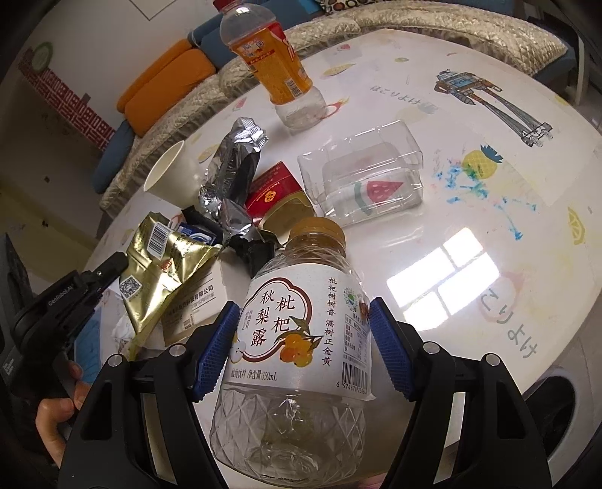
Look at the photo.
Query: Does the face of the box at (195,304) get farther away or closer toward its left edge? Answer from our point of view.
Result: farther away
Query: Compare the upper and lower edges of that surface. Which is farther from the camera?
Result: the upper edge
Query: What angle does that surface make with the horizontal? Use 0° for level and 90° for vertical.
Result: 3°
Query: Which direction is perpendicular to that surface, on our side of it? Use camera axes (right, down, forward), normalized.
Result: [-0.38, -0.40, -0.83]
